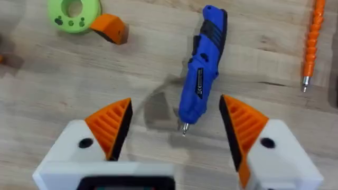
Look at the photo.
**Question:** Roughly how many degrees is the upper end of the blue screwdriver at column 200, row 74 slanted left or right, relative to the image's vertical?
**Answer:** Right by 16 deg.

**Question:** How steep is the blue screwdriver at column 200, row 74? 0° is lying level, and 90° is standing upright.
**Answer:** 2 deg.

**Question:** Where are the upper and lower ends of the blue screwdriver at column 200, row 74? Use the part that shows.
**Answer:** column 218, row 7 and column 183, row 135

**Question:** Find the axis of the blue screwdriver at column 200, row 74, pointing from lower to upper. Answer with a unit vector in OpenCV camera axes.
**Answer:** (0.27, -0.96, 0.00)

